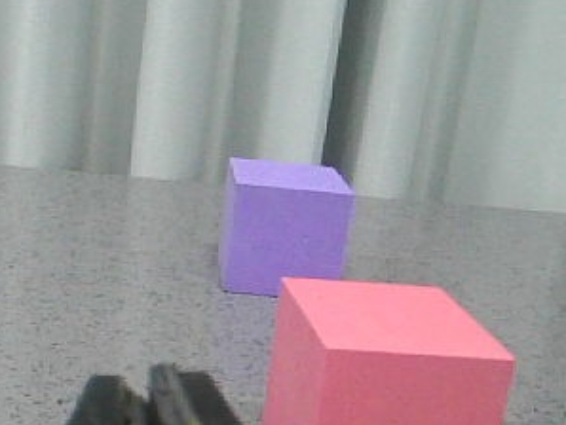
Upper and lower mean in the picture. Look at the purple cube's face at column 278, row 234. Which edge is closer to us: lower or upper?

the upper edge

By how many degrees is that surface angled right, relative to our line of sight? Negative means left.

8

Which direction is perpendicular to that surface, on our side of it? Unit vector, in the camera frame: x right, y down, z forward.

x=0.14, y=0.29, z=-0.95

